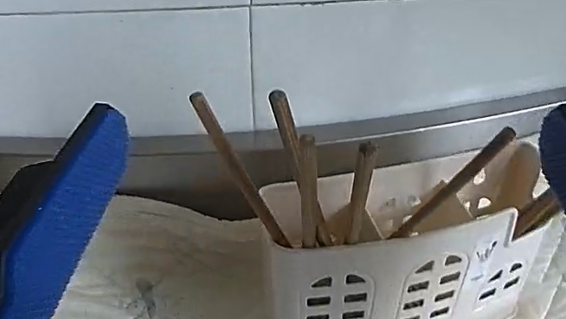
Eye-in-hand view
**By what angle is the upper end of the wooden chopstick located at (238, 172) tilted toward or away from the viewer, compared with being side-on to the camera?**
35 degrees toward

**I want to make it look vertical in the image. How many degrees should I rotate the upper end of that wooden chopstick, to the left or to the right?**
turn it 31 degrees right

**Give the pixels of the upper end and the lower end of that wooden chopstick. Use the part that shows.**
(193, 93) and (286, 249)

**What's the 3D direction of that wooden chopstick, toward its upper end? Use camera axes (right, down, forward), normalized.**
(-0.38, -0.73, -0.57)

